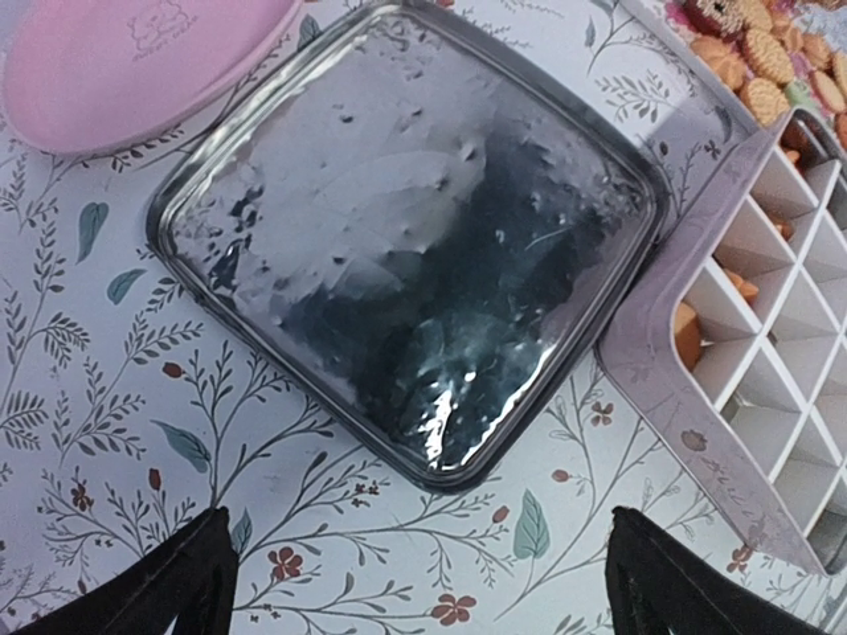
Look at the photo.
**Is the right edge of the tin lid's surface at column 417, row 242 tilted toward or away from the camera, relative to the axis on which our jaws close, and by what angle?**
5° away from the camera

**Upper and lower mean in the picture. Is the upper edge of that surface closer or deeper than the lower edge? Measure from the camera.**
deeper

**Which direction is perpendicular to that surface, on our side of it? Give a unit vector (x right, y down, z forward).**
(0.08, -0.13, -0.99)

